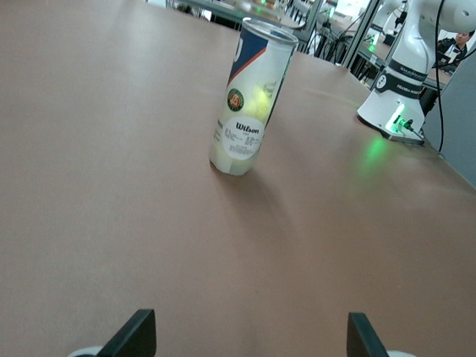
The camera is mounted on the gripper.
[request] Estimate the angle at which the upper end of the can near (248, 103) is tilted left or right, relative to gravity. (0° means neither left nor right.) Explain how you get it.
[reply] Ends: upper (271, 24); lower (228, 173)
Axis, lower to upper (right, down, forward): (0.25, -0.80, -0.55)
Up: (0.27, -0.79, -0.54)
Result: Left by 1°.
